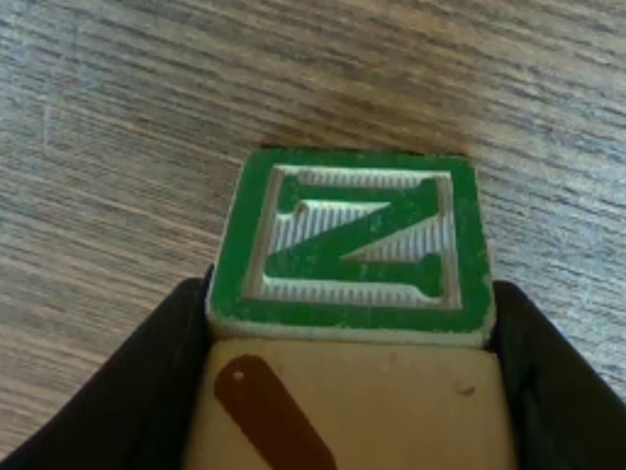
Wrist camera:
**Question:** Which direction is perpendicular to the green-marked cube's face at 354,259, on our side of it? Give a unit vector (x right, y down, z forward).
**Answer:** [0.02, -0.75, -0.66]

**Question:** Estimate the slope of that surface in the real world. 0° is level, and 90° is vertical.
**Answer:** 90 degrees

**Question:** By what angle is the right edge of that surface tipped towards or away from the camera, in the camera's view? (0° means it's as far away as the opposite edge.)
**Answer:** 4 degrees away from the camera

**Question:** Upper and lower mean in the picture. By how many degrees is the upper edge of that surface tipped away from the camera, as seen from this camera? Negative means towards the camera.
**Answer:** 47

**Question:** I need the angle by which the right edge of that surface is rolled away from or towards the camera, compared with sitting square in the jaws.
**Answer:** 2 degrees away from the camera

